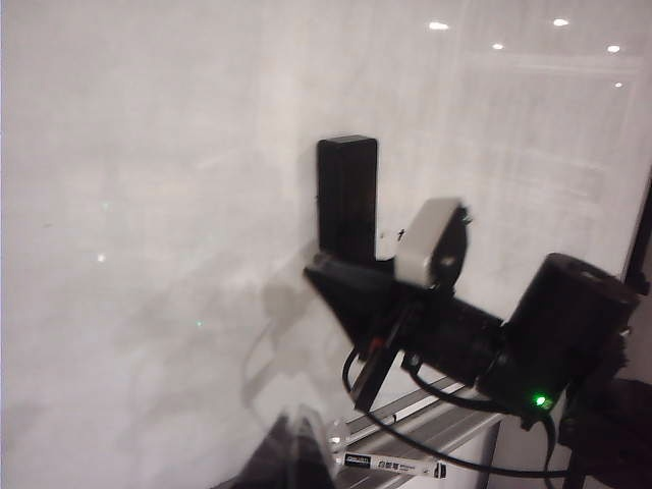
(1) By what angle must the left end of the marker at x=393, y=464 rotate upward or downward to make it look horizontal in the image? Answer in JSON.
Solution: {"turn": "down", "degrees": 7}
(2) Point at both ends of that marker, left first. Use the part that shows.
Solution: x=343, y=458 and x=445, y=471
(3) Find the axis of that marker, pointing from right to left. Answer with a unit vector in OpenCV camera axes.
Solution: [-0.98, -0.04, 0.19]
